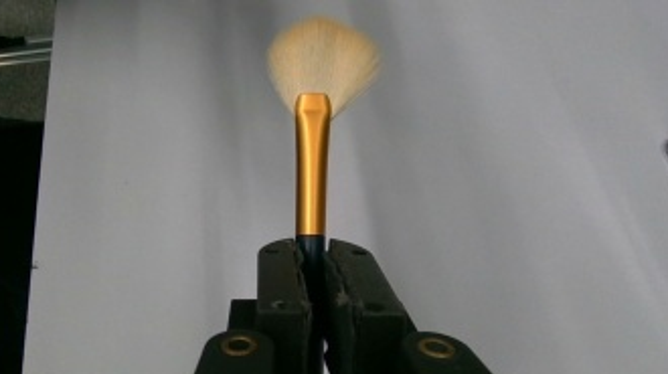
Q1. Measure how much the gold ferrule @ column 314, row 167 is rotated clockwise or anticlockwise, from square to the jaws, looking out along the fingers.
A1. 0 deg

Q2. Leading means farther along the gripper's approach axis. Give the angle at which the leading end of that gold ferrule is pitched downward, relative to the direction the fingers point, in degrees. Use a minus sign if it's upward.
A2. -75

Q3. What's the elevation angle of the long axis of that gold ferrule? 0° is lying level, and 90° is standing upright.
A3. 27 deg

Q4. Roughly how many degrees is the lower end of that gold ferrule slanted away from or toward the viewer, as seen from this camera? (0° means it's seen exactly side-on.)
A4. 7 deg toward

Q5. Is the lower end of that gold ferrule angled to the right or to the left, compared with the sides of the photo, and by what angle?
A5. 1 deg left

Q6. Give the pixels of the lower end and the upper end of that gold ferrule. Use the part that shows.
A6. column 313, row 237 and column 315, row 93

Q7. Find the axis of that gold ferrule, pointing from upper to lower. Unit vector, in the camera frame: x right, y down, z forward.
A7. (0.00, 1.00, -0.08)

